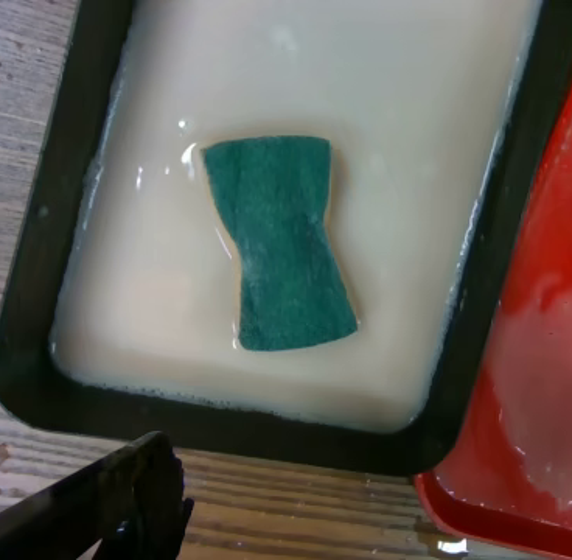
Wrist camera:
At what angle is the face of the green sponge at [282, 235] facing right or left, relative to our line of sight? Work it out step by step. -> Normal (right, down, forward): (0.00, 0.10, -1.00)
Result: Left by 1 degree.
